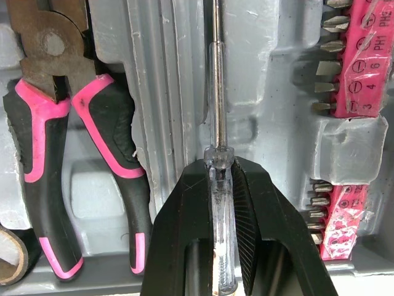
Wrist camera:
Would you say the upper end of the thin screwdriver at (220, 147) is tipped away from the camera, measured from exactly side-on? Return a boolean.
false
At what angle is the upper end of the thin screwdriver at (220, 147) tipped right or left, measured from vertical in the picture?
3° left
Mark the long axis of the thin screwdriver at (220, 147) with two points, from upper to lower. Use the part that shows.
(213, 0) and (226, 295)
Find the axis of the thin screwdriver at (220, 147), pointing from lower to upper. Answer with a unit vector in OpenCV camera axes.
x=-0.06, y=-0.98, z=-0.18
